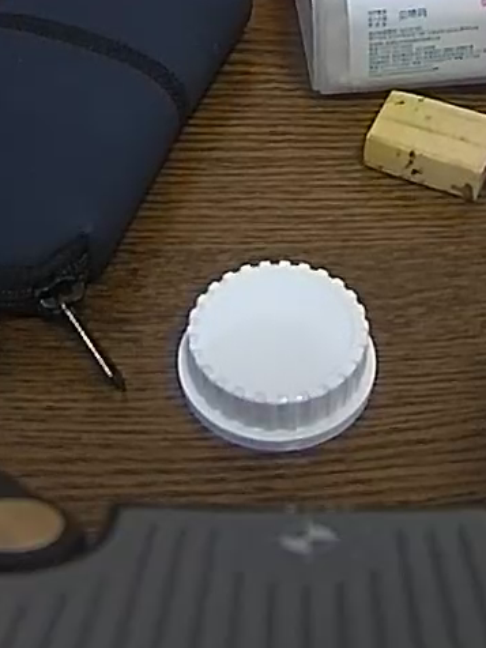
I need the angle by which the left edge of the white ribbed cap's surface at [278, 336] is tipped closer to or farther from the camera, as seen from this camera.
0°
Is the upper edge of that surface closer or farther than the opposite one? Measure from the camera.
Farther
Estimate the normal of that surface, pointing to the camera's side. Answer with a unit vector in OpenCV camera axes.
x=-0.02, y=-0.55, z=-0.84
